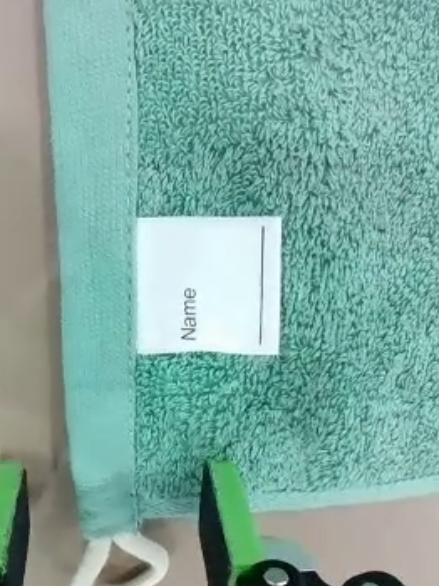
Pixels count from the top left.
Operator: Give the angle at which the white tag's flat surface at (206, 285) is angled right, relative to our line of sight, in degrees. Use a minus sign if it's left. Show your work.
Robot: Normal (right, down, forward): [0.21, 0.30, -0.93]
Result: 11
